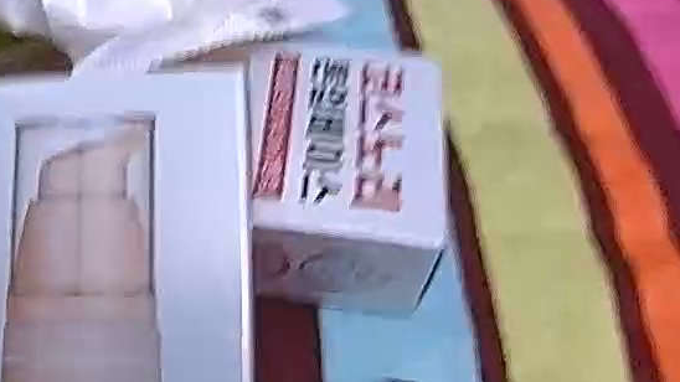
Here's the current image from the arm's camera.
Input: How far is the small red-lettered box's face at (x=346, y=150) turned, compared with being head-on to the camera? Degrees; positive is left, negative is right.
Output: -15
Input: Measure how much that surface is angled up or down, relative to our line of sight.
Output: 37 degrees up
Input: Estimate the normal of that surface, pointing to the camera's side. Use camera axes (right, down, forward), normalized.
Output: [0.21, -0.54, -0.81]
